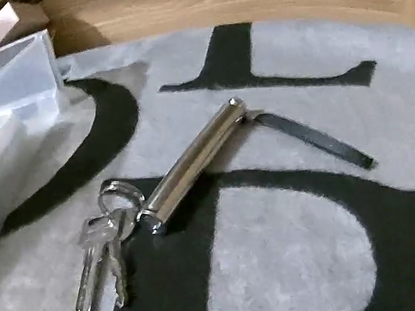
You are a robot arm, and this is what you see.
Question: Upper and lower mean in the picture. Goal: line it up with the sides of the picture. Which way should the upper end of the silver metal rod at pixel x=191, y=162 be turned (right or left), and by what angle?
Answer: turn it 38° left

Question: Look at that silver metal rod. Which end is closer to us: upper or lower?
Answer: the lower end

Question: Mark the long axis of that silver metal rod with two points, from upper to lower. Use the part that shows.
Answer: x=242, y=100 and x=144, y=227

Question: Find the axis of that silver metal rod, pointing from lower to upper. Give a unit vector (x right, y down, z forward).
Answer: (0.45, -0.61, 0.65)

